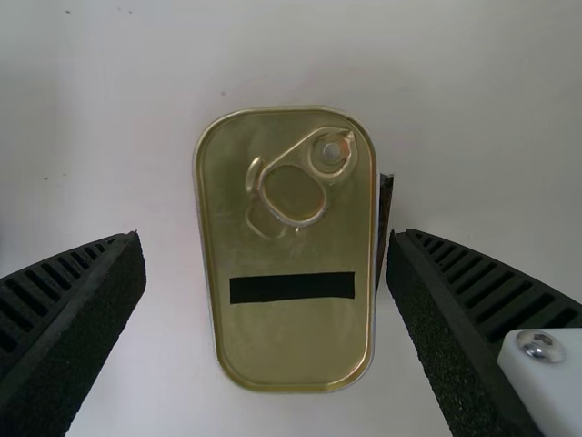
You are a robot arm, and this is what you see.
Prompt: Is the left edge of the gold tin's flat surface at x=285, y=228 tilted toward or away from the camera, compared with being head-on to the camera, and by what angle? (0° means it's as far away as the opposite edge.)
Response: 0°

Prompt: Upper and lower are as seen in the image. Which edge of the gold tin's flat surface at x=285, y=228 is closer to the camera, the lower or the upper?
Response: upper

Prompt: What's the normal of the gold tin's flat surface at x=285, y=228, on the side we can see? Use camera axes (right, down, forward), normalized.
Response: x=0.01, y=0.31, z=-0.95

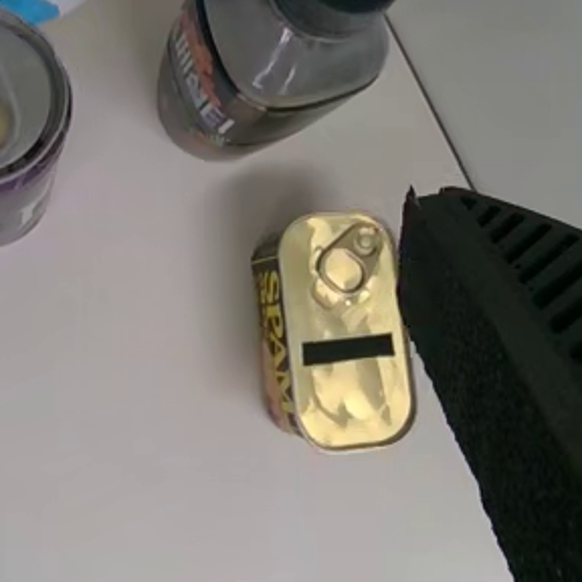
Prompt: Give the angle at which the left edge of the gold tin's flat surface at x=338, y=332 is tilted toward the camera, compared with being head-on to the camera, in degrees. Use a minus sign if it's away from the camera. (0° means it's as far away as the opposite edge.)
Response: 16

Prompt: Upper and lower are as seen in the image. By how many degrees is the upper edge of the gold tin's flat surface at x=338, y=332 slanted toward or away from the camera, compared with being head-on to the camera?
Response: away by 7°

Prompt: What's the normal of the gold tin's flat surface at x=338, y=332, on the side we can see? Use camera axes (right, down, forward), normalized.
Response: x=0.21, y=-0.16, z=-0.96

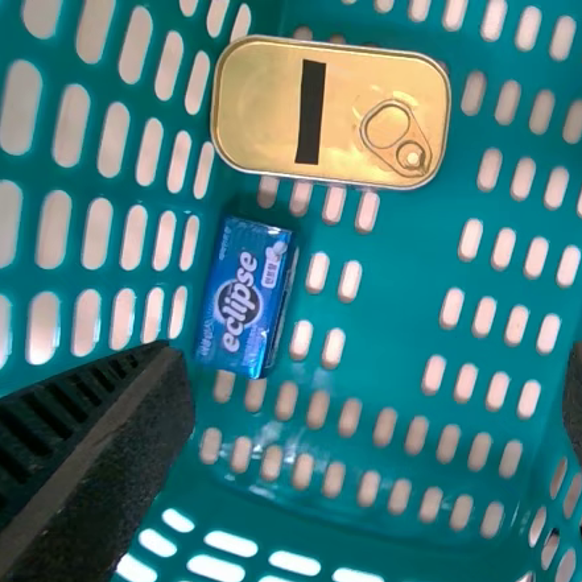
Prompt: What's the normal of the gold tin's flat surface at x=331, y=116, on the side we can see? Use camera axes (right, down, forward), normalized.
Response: x=-0.25, y=0.09, z=-0.96

